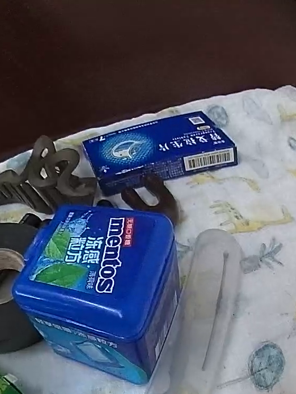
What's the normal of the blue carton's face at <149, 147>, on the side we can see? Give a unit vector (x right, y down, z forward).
x=-0.15, y=-0.72, z=-0.68
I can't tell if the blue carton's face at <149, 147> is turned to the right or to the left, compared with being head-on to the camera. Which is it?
left
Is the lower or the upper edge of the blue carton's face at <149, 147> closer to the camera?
lower
